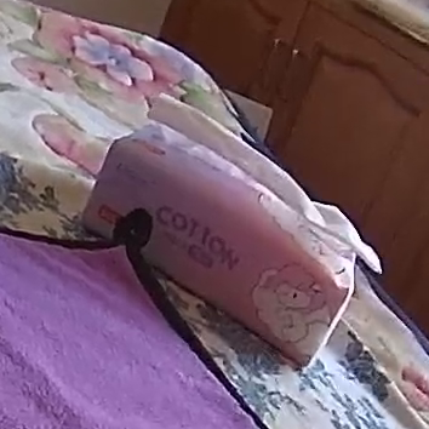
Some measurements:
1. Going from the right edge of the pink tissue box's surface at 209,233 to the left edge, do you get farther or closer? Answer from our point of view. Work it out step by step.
Normal (right, down, forward): (-0.20, 0.17, -0.97)
Result: farther
